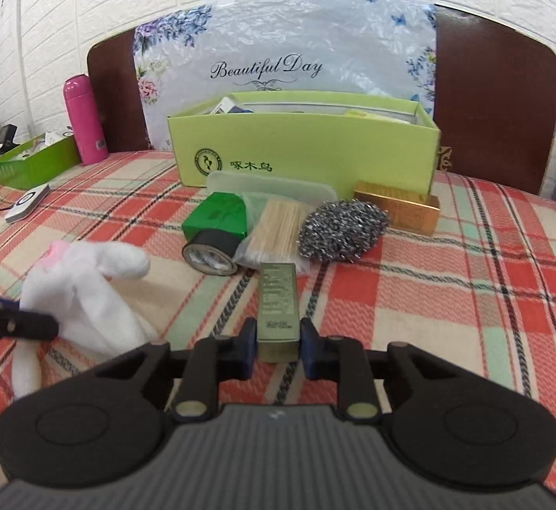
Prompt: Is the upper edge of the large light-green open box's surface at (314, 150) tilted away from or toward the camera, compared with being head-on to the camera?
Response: toward the camera

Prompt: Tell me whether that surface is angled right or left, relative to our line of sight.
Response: left

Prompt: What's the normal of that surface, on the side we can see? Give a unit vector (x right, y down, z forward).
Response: (-0.33, 0.62, -0.71)

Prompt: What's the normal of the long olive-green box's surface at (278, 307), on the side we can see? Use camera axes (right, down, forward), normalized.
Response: (-0.05, -0.79, -0.62)

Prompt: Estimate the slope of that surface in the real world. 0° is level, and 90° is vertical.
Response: 2 degrees

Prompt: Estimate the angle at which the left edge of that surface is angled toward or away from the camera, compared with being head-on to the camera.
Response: away from the camera by 4 degrees

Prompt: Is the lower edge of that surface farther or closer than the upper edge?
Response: closer

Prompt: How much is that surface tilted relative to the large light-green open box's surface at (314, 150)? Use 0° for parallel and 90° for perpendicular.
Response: 88 degrees

